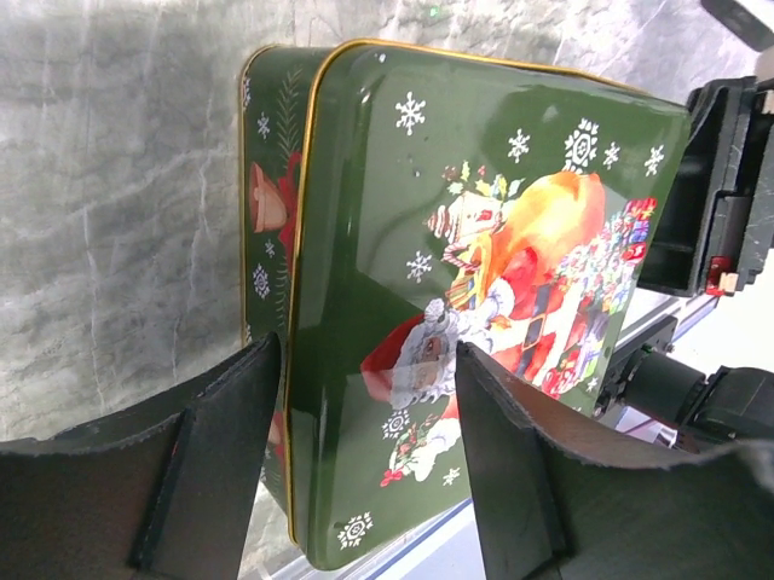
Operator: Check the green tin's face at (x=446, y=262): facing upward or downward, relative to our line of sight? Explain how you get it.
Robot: Normal (right, down, forward): [0.58, 0.37, -0.72]
Result: down
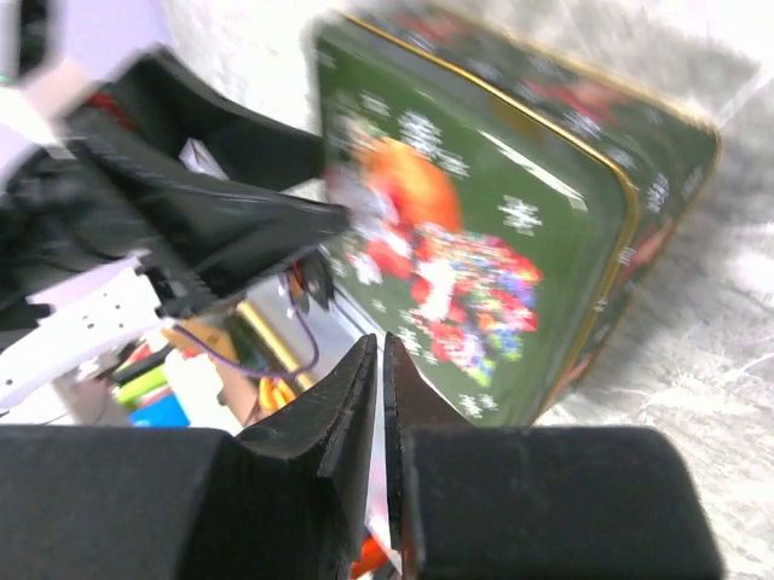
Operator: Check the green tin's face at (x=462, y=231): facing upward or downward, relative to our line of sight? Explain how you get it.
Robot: Normal (right, down, forward): [-0.81, 0.43, -0.40]
Result: down
